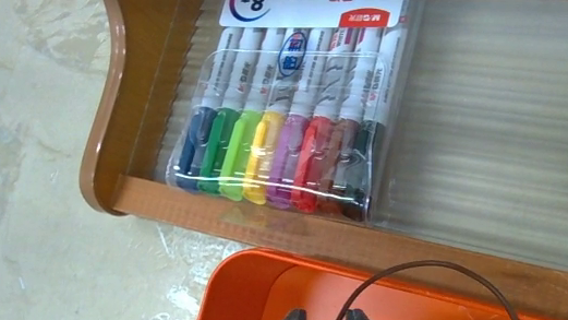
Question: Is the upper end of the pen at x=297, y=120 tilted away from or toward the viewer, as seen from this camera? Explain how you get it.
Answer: Ends: upper x=326, y=27; lower x=271, y=205
Axis, lower to upper (right, down, forward): x=0.30, y=-0.92, z=0.27
Result: away from the viewer

